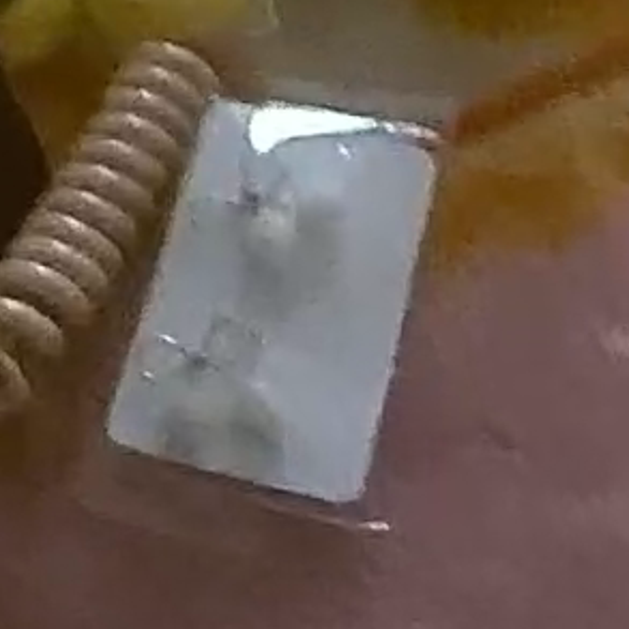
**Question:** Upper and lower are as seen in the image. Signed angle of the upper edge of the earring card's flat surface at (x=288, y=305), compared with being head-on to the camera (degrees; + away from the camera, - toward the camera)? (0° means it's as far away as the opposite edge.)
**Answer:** 18

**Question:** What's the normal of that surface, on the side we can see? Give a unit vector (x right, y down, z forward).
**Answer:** [0.06, -0.30, -0.95]

